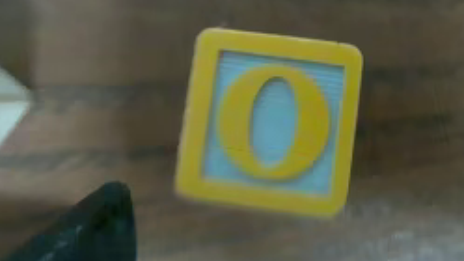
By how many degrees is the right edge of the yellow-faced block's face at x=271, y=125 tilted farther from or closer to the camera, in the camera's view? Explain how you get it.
Normal (right, down, forward): x=-0.18, y=0.05, z=-0.98
Result: Closer by 7°

